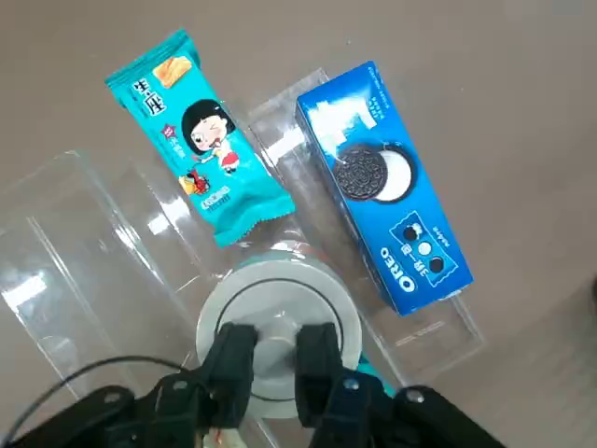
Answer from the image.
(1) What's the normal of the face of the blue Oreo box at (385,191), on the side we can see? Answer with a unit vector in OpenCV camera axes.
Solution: [0.01, 0.06, -1.00]
